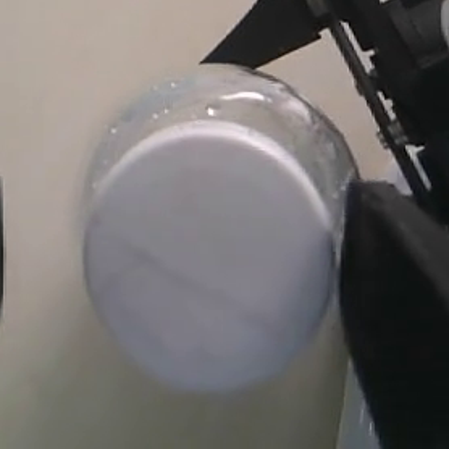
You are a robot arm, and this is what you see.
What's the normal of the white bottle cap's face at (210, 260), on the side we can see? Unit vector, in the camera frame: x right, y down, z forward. x=-0.07, y=0.19, z=-0.98
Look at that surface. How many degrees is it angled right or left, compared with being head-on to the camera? Left by 5 degrees
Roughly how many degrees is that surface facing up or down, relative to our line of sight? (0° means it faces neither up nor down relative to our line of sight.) Down by 13 degrees
